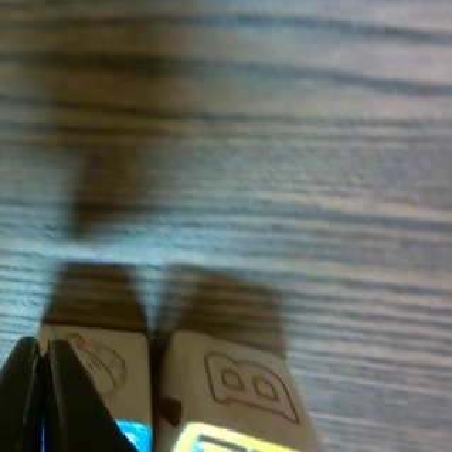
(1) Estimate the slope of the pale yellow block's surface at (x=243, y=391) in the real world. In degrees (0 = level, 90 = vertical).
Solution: 90°.
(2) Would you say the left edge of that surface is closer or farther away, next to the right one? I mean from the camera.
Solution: Closer.
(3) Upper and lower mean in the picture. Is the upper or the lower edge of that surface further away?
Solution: Upper.
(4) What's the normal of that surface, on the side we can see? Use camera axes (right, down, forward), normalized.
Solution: [0.34, -0.88, -0.35]
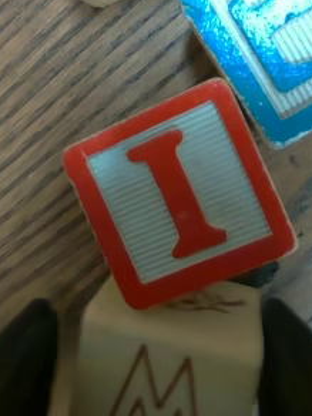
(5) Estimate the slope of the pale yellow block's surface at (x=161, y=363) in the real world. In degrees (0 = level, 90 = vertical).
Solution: 6°.
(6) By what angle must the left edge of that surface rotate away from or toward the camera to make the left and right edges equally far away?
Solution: Turn it toward the camera by 6°.
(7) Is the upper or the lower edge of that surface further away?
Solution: Lower.
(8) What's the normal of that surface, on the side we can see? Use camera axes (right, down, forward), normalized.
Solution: [-0.10, 0.13, -0.99]
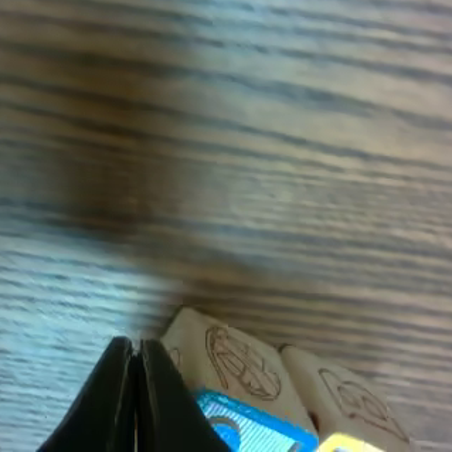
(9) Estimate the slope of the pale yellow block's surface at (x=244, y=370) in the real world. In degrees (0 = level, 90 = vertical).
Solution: 88°.
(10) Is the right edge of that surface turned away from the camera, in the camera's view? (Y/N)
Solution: Y
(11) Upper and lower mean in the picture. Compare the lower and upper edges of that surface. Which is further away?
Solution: Upper.
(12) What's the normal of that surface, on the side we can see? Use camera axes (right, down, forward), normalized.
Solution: [0.48, -0.84, -0.27]
